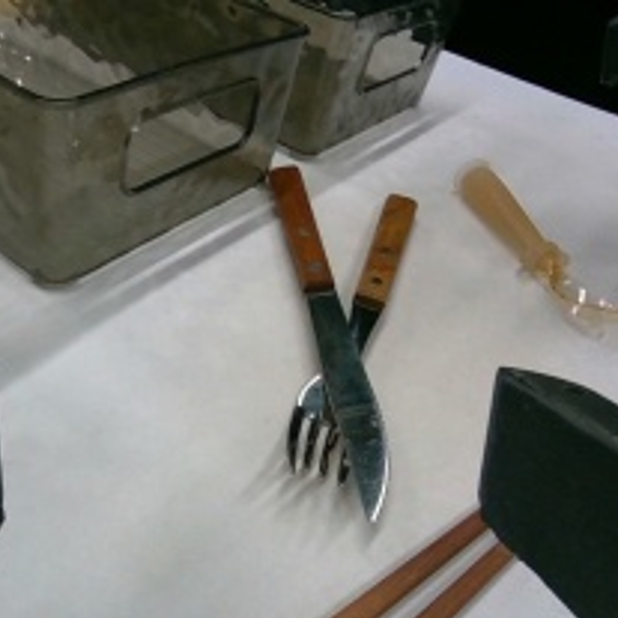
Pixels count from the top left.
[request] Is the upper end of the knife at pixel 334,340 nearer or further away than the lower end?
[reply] Further away
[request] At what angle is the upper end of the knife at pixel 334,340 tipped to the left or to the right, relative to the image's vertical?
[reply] 17° to the left
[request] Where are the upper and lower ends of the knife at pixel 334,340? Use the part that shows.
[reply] 280,167 and 388,517
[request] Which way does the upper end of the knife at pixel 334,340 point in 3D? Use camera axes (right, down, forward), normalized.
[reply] x=-0.19, y=-0.66, z=0.72
